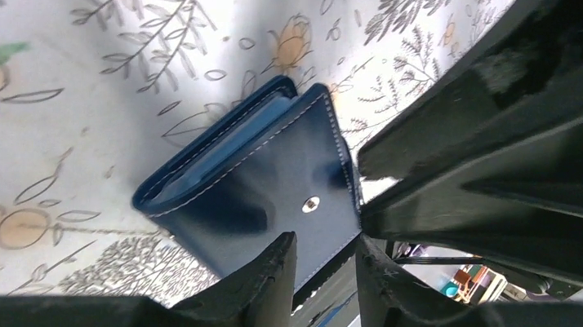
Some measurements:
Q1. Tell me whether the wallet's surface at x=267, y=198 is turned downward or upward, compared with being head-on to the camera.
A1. down

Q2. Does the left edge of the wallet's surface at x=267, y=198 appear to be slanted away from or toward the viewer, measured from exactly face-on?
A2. toward

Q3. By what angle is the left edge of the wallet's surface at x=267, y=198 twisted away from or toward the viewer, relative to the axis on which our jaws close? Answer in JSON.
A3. {"direction": "toward", "degrees": 40}

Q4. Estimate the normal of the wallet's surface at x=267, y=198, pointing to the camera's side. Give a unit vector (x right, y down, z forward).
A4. (0.58, 0.46, -0.67)

